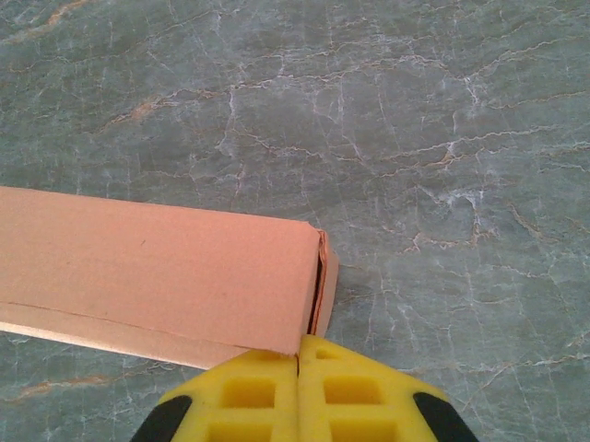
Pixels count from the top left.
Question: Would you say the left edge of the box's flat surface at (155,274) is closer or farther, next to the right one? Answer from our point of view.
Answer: farther

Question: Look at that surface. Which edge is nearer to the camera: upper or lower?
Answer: the lower edge

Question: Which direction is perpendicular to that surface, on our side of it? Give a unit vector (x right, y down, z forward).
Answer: x=-0.12, y=-0.45, z=-0.89

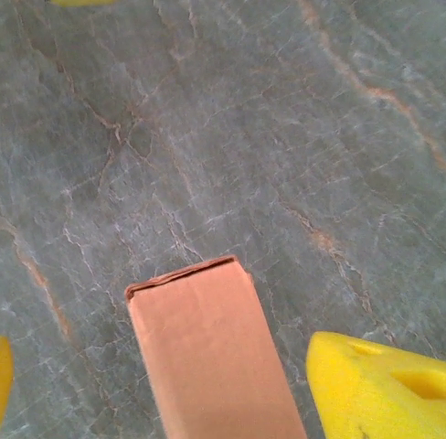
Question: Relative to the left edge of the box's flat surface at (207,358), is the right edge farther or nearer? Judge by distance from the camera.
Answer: farther

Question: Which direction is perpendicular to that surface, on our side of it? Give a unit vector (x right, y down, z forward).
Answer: x=0.21, y=-0.20, z=-0.96

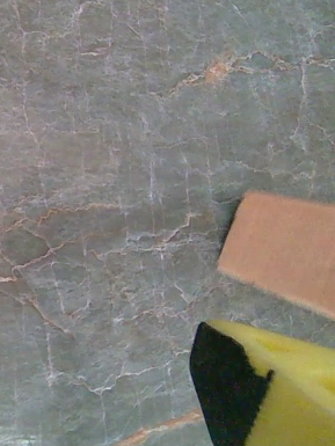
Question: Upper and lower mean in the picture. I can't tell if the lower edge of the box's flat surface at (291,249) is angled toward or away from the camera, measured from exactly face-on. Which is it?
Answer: toward the camera

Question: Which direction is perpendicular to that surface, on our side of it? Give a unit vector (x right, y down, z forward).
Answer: x=-0.74, y=-0.26, z=-0.62

